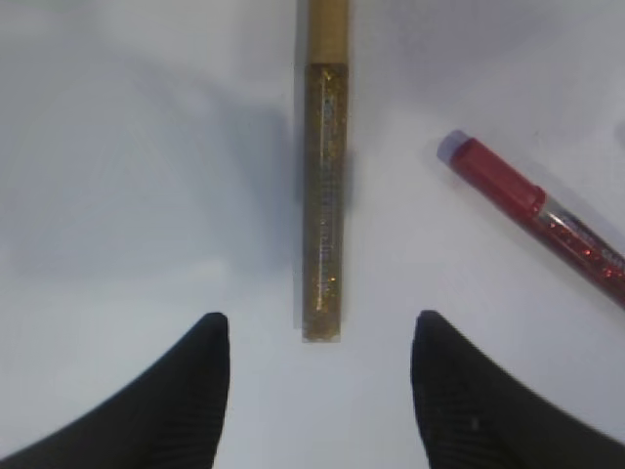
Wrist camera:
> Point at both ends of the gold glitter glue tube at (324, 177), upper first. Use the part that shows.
(330, 0) and (319, 341)
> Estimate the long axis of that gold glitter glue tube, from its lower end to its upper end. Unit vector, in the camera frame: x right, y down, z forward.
(0.02, -0.96, -0.29)
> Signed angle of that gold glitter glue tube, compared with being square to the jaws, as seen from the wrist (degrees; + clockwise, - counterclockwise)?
1
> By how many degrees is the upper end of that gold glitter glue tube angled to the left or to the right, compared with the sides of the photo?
2° to the right
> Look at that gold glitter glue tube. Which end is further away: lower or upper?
The lower end
